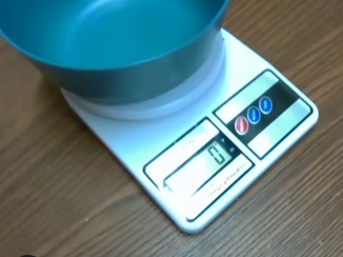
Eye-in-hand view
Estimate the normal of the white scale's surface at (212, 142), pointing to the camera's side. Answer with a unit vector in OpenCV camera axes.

x=-0.03, y=-0.44, z=-0.90

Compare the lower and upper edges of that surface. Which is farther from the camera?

the upper edge

